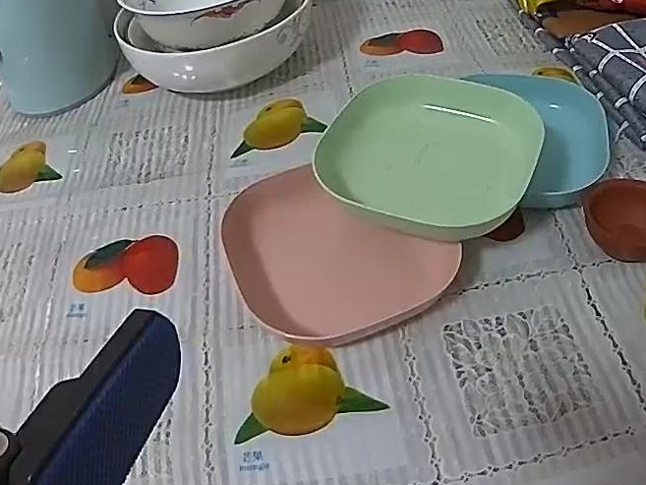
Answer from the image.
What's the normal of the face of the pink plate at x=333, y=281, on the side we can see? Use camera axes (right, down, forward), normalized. [-0.16, -0.60, -0.78]
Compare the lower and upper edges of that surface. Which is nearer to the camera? Lower.
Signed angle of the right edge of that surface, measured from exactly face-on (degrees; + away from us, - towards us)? -10
